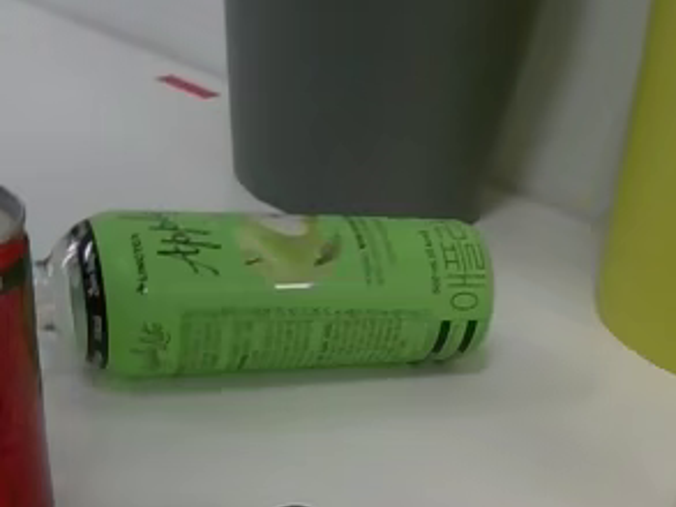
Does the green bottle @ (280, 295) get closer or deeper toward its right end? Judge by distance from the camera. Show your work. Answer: Ends: right (492, 292); left (42, 298)
Axis, left to right (right, down, forward): (0.94, -0.01, 0.33)
Result: deeper
